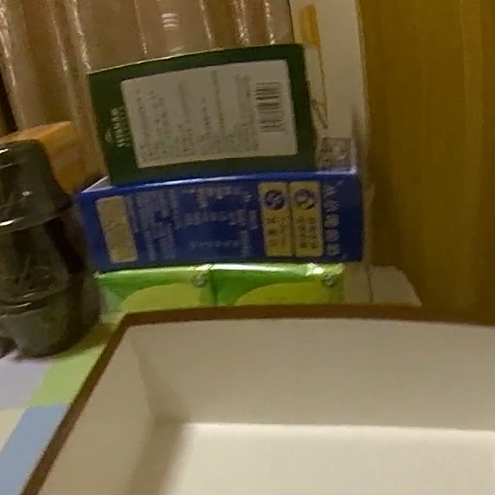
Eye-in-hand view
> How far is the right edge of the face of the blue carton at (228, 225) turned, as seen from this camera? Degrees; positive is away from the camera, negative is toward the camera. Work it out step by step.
Normal (right, down, forward): x=-0.17, y=0.35, z=-0.92
Result: -12
